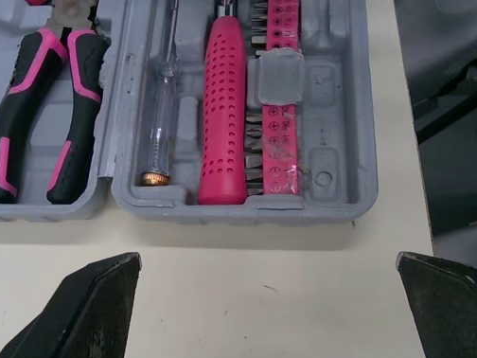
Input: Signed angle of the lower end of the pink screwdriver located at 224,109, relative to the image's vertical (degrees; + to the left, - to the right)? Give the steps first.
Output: Ends: lower 221,204; upper 228,0
Result: 2
